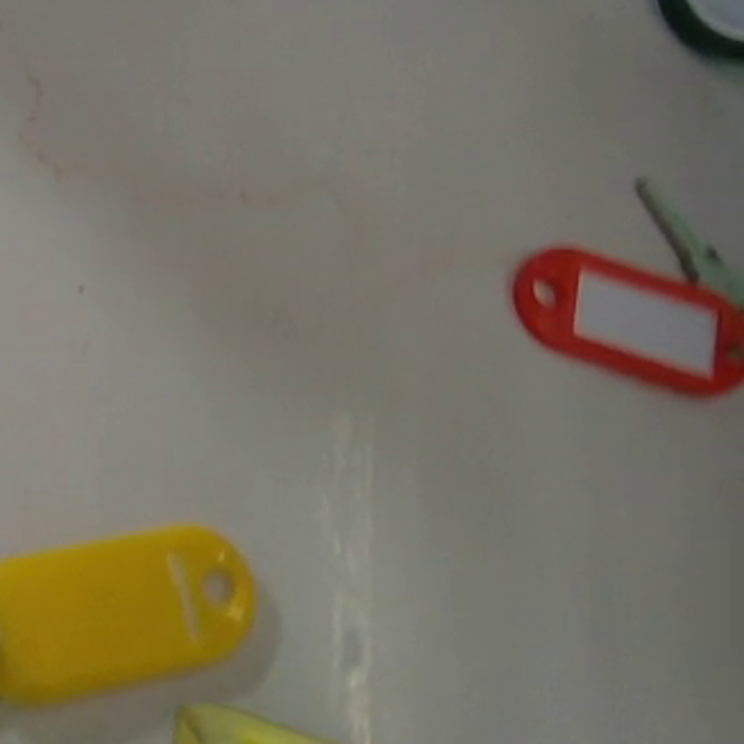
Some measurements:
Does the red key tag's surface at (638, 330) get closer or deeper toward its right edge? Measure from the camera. deeper
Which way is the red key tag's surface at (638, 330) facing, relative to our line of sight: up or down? up
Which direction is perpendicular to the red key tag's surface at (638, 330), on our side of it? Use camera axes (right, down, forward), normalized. (0.47, -0.29, -0.84)
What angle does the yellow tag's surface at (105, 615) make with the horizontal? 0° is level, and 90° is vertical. 2°
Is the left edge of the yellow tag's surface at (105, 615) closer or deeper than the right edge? closer
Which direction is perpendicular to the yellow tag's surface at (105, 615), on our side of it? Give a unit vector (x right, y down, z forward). (0.54, -0.34, -0.77)
